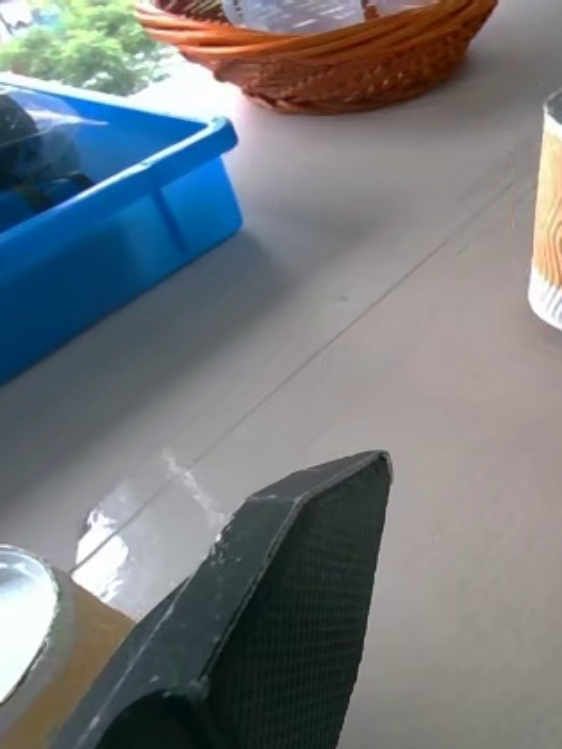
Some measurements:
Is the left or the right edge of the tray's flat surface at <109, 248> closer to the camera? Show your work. Normal (right, down, forward): (0.70, 0.48, -0.53)
Result: The left edge
